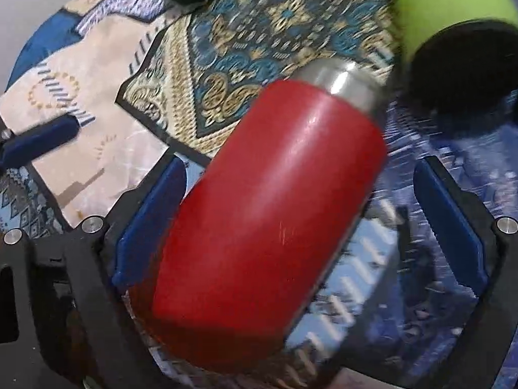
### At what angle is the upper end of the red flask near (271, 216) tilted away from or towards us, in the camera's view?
0°

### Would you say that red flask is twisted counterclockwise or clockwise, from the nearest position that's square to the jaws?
CW

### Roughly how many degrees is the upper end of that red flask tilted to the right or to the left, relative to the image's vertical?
29° right

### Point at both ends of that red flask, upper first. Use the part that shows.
(351, 62) and (185, 362)

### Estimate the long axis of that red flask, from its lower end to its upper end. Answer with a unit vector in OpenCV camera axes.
(0.48, -0.87, 0.04)

